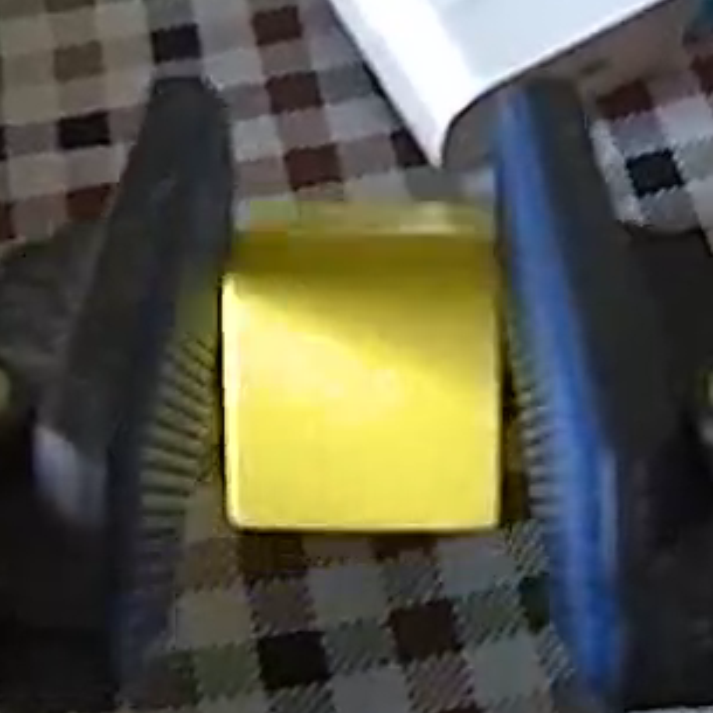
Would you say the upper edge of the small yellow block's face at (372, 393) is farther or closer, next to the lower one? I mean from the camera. Closer
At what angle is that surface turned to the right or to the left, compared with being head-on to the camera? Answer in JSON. {"direction": "left", "degrees": 4}
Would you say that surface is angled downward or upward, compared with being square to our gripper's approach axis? Up
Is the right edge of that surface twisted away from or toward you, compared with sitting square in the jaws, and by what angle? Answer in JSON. {"direction": "toward", "degrees": 5}
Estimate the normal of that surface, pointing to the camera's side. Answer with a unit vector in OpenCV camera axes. [-0.08, 0.20, -0.98]
